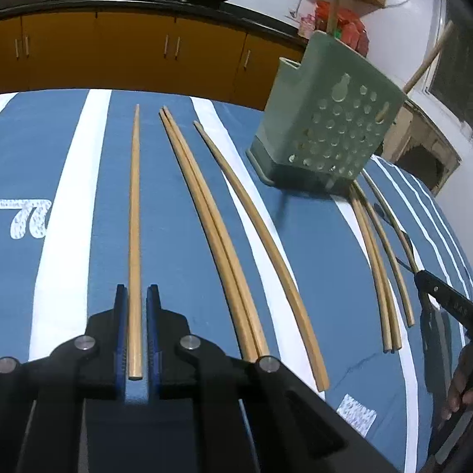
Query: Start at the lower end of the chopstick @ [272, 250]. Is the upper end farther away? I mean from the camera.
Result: Yep
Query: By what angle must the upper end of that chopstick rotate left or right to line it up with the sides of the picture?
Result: Turn it right by 26 degrees
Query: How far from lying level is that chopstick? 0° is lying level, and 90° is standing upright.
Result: 1 degree
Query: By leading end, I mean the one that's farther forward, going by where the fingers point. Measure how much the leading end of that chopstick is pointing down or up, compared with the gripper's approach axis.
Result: Up by 37 degrees
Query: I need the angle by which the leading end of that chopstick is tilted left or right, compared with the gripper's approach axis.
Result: Left by 13 degrees
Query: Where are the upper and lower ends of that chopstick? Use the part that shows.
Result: [194, 121] and [325, 389]
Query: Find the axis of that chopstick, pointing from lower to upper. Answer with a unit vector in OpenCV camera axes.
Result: [-0.38, -0.80, 0.47]
